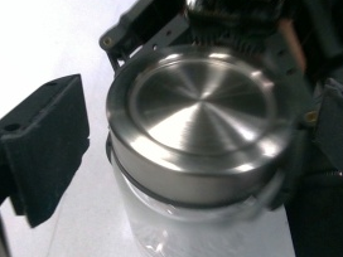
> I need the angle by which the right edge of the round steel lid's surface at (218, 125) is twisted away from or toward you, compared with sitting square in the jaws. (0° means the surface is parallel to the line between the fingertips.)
away by 2°
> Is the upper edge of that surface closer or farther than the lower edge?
farther
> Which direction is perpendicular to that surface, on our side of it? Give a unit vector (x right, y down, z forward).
x=0.00, y=-0.58, z=-0.82
